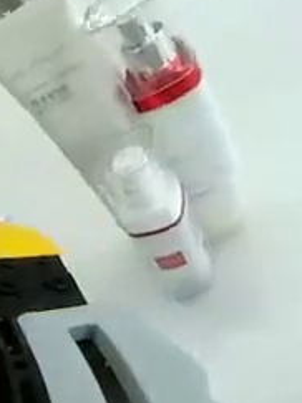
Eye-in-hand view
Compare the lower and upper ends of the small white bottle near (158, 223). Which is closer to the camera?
the upper end
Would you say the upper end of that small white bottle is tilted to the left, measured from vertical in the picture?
yes
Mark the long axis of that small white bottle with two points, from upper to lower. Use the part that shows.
(115, 152) and (196, 295)
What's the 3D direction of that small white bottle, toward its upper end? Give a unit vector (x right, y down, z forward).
[-0.41, -0.63, -0.66]
